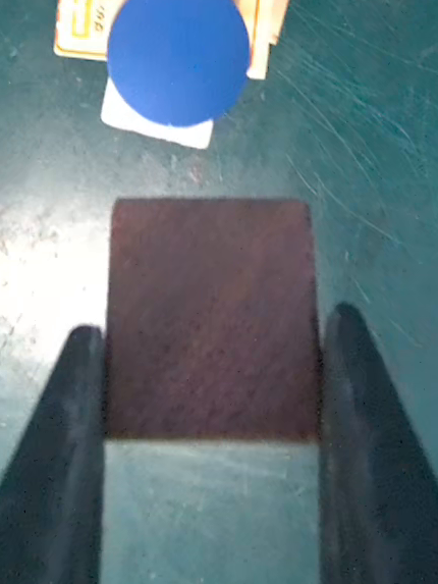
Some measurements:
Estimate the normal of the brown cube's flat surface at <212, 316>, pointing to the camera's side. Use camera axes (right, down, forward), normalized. [0.04, 0.05, -1.00]
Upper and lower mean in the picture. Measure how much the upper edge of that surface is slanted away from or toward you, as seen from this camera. toward by 5°
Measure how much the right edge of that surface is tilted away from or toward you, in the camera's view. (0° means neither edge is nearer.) away by 2°
